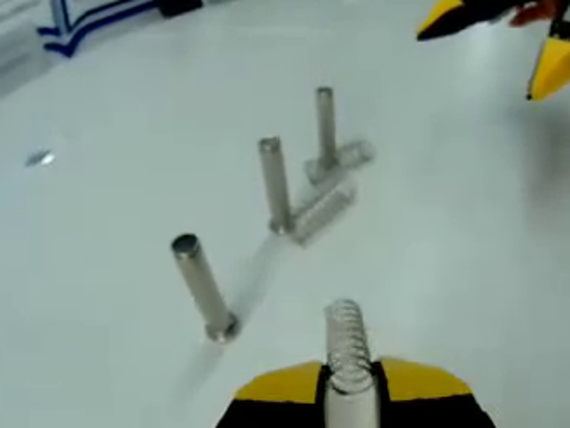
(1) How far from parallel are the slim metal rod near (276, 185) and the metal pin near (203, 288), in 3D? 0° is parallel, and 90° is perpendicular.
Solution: 0°
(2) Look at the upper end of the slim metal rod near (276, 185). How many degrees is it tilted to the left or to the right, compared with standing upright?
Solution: 1° right
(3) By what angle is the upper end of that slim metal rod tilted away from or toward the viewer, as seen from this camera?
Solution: 36° toward
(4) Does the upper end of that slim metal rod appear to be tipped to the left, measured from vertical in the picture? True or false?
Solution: true
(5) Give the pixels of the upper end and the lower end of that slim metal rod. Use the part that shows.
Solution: (269, 137) and (284, 233)
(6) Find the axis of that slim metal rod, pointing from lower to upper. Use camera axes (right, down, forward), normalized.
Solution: [-0.12, -0.76, -0.64]
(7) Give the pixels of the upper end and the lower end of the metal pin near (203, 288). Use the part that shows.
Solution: (180, 235) and (228, 340)
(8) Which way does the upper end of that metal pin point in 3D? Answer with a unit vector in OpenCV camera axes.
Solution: [-0.12, -0.76, -0.63]
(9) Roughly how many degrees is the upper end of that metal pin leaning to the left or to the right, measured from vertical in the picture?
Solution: 24° left
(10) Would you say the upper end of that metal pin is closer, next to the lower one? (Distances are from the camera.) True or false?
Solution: true
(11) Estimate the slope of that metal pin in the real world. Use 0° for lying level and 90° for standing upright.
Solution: 89°
